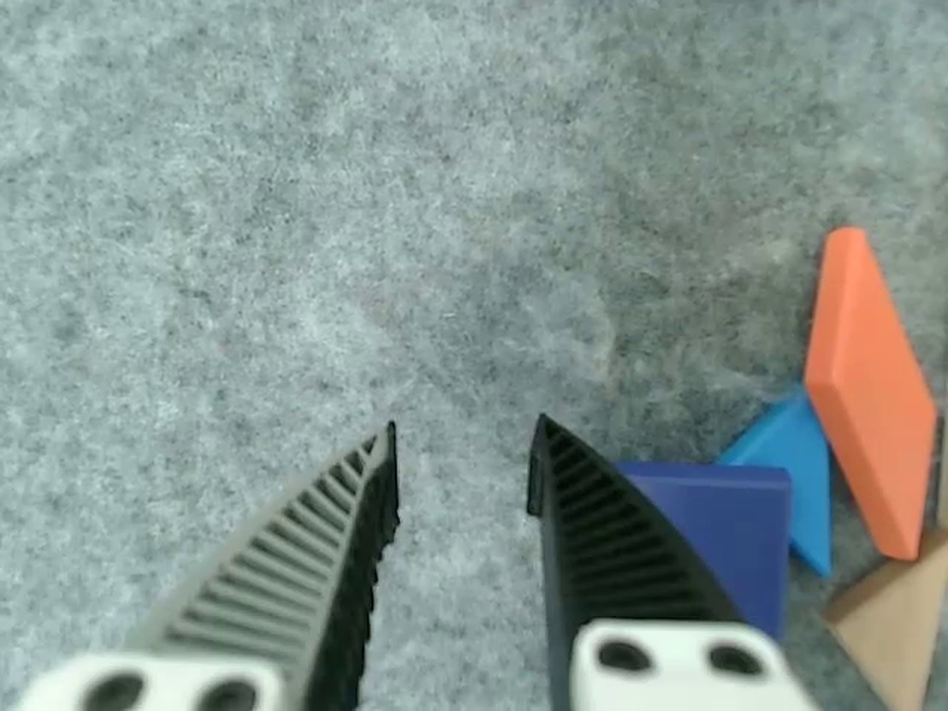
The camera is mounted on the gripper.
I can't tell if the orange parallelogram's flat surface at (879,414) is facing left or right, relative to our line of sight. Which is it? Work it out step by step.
Normal (right, down, forward): [0.47, 0.04, -0.88]
Result: right
